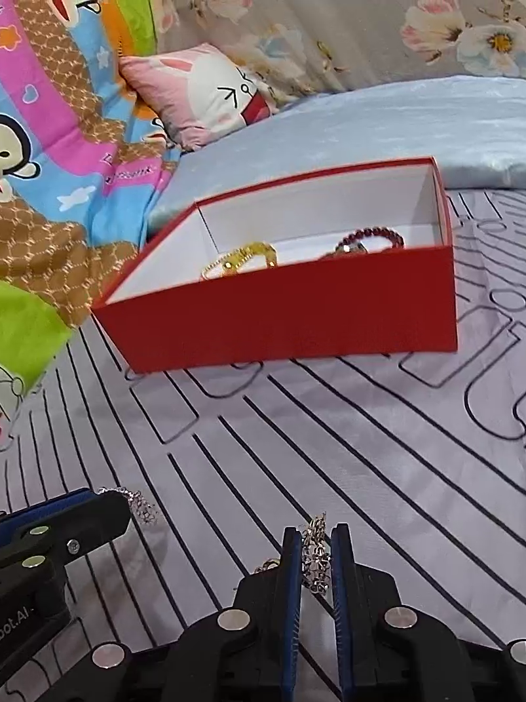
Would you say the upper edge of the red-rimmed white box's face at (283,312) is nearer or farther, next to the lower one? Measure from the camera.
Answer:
Nearer
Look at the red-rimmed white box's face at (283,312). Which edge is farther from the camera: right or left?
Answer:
Left
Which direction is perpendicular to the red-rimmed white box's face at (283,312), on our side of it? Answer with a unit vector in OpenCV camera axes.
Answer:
x=-0.25, y=0.69, z=-0.68
